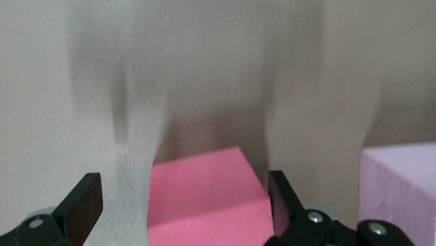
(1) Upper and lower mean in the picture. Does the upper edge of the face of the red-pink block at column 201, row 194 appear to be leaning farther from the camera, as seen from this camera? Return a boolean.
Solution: True
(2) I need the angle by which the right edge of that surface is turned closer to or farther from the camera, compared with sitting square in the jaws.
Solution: Closer to the camera by 7°.
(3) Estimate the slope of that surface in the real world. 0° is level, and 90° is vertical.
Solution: 89°.
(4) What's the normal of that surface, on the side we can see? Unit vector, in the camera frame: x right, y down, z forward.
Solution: x=-0.12, y=-0.94, z=-0.31
